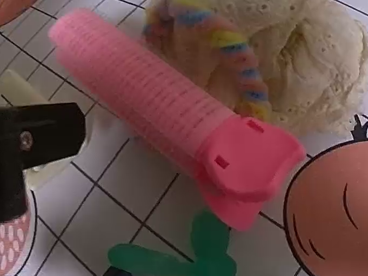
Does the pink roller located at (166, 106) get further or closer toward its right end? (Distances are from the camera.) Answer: Closer
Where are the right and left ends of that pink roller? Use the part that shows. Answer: (273, 196) and (61, 16)
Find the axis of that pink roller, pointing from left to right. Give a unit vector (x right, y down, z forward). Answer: x=0.72, y=0.61, z=-0.34
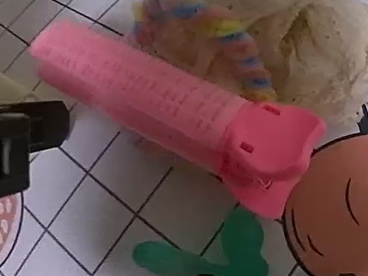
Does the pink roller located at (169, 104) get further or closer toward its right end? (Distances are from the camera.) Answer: Closer
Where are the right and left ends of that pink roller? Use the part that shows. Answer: (302, 177) and (36, 35)
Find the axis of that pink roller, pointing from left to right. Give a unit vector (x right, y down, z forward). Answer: x=0.80, y=0.45, z=-0.39
